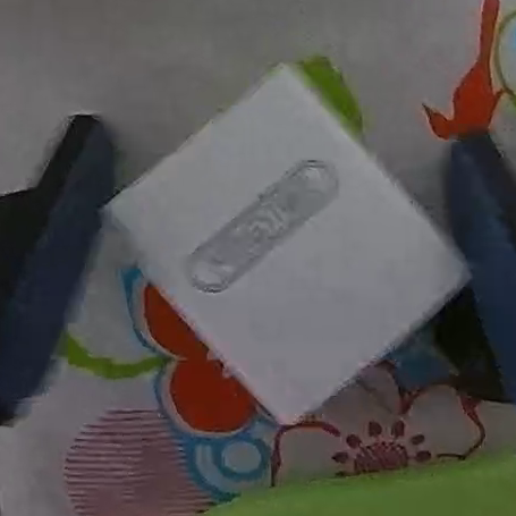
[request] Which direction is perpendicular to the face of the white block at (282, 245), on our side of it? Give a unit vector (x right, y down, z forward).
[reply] [0.02, 0.15, -0.99]
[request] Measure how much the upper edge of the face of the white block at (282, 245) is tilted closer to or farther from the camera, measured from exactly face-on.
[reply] Closer to the camera by 8 degrees
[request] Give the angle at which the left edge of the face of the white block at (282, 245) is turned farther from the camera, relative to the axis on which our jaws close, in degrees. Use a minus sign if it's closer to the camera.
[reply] -1
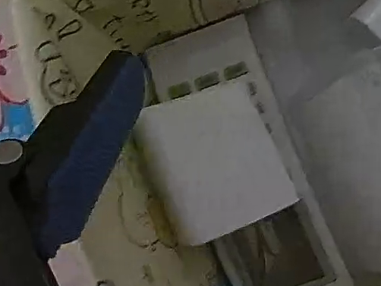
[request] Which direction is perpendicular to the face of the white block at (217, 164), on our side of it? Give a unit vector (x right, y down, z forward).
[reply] [0.19, -0.12, -0.97]
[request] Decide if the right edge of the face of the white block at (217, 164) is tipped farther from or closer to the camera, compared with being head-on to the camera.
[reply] Farther from the camera
